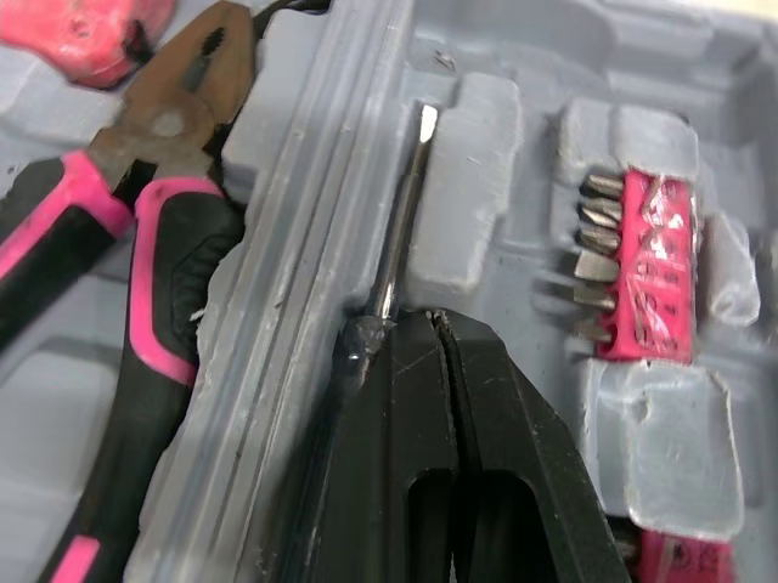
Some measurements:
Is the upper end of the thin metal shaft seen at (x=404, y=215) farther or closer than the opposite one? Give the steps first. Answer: Ends: upper (x=432, y=106); lower (x=377, y=318)
Axis, lower to upper (right, down, forward): [0.23, -0.90, 0.37]
Result: farther
